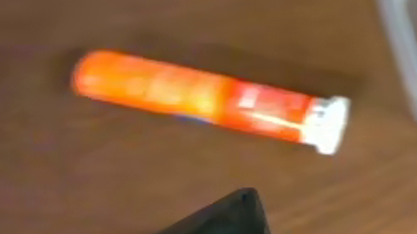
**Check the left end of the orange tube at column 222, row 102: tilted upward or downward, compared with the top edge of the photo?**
up

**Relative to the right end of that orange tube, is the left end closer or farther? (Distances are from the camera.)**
farther

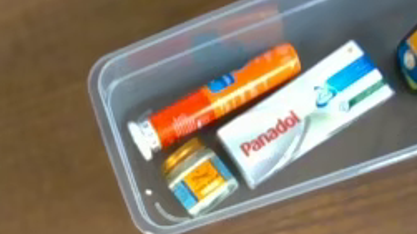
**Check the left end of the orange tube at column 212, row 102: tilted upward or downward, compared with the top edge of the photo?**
down

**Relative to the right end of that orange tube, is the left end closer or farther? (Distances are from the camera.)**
closer

